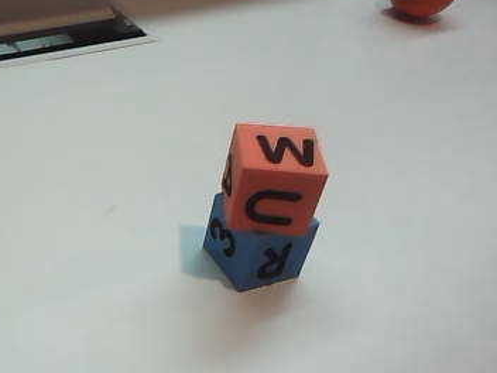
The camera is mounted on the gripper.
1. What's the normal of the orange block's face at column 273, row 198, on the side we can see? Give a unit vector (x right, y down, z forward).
[0.09, 0.60, -0.80]
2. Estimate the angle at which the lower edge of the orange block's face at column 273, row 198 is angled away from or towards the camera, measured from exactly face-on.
38 degrees away from the camera.
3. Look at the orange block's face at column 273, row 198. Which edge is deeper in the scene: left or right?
The right edge.
